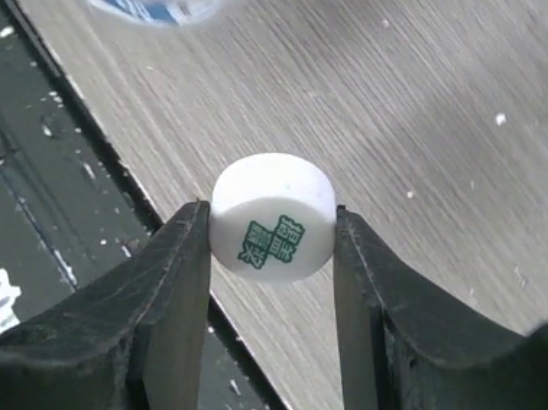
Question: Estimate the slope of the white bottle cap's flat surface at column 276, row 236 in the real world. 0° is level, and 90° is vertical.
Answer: 30 degrees

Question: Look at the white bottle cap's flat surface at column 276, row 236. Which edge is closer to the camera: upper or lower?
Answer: upper

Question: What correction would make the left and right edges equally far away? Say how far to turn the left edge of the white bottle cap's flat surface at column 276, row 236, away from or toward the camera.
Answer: turn it 4 degrees toward the camera

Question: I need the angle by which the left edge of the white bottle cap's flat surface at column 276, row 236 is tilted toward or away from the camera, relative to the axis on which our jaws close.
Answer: 2 degrees away

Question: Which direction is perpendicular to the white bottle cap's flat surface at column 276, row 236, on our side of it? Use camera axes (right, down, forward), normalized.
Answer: [-0.06, 0.56, -0.82]

